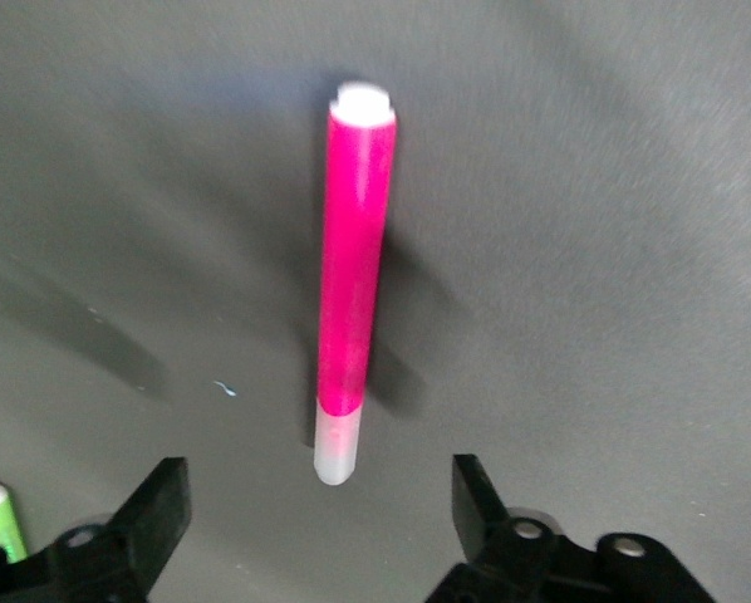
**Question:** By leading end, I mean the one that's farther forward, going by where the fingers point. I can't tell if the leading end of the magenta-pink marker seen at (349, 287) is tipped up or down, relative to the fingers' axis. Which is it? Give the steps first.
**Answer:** Ends: lower (332, 485); upper (366, 83)
Axis, upper to lower (right, down, forward): (-0.10, 0.82, 0.56)
Fingers: (-0.04, -0.08, 1.00)
Result: Down.

